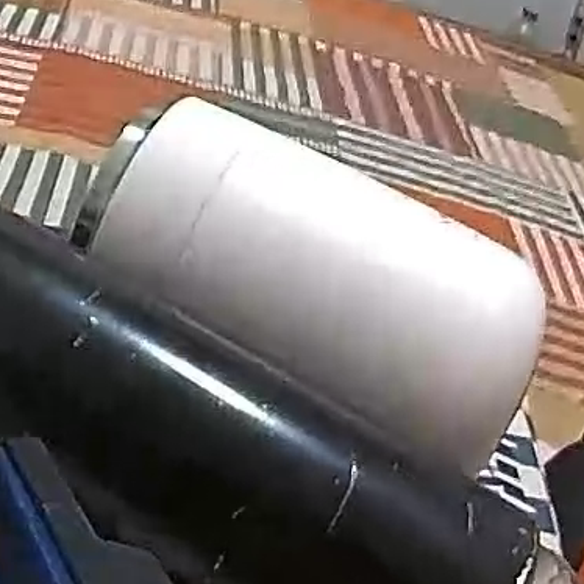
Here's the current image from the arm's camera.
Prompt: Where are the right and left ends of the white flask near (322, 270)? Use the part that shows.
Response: (525, 394) and (110, 154)

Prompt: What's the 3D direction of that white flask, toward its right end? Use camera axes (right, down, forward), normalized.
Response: (0.87, 0.48, -0.13)

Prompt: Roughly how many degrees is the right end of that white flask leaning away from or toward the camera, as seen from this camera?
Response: Toward by 7°.

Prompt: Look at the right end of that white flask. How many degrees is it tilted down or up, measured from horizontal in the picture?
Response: Down by 30°.

